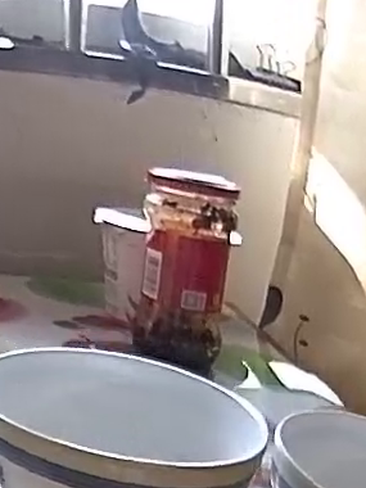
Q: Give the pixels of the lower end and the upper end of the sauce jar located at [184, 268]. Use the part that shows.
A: [171, 365] and [194, 171]
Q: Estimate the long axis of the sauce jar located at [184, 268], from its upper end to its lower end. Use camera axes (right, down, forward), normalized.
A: (-0.16, 0.98, 0.15)
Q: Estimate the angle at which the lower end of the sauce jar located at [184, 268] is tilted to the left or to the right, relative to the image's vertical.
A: 7 deg left
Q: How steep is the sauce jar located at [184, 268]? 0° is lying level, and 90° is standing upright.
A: 89 deg
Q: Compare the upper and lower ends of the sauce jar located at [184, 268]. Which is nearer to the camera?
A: upper
